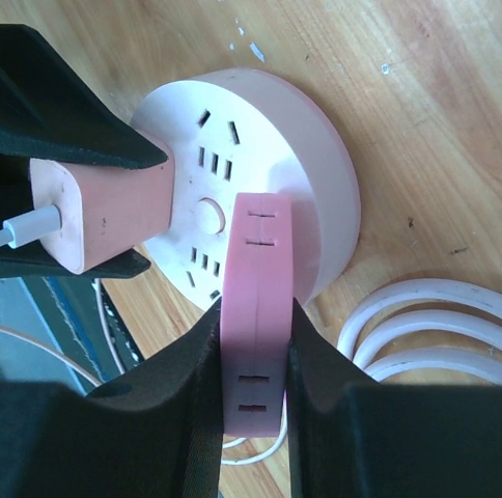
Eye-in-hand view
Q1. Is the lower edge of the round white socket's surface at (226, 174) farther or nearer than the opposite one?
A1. farther

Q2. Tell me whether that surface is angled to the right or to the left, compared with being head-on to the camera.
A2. left

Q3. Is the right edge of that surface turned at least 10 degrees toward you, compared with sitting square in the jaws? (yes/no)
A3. yes

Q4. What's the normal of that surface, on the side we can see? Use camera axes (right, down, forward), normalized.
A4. (-0.61, 0.33, -0.72)

